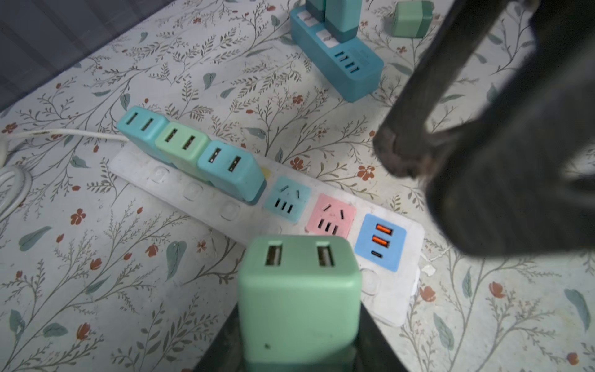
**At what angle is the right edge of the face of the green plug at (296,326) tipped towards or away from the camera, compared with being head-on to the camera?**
towards by 1 degree

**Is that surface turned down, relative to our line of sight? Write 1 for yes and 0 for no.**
1

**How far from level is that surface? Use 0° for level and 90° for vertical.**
41 degrees

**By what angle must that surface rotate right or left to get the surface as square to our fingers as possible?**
turn it right by 1 degree

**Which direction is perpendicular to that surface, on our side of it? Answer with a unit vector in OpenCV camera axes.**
[-0.01, 0.28, -0.96]

